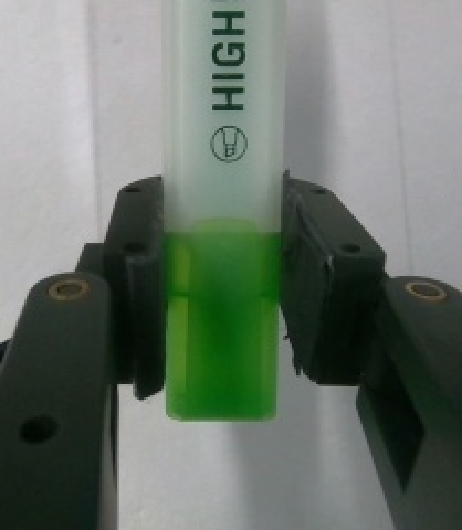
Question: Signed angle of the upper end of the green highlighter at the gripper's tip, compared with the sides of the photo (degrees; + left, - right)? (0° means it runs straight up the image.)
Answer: -2

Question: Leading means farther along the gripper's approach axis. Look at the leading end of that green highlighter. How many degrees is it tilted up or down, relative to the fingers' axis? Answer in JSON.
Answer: {"direction": "up", "degrees": 75}

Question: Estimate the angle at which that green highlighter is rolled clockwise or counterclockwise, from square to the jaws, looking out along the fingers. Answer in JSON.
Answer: {"direction": "clockwise", "degrees": 2}

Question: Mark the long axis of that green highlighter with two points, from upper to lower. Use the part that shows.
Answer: 230,0 and 215,422

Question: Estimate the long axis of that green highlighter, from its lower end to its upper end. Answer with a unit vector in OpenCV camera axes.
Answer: [0.04, -1.00, -0.05]

